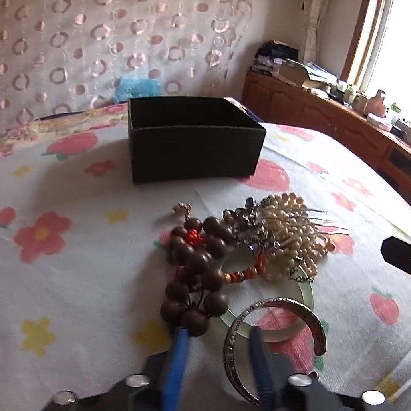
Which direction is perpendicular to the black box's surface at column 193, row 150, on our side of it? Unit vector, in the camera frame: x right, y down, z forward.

x=0.39, y=0.61, z=-0.69

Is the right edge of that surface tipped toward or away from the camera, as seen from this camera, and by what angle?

23 degrees away from the camera

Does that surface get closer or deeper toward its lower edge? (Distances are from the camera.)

deeper

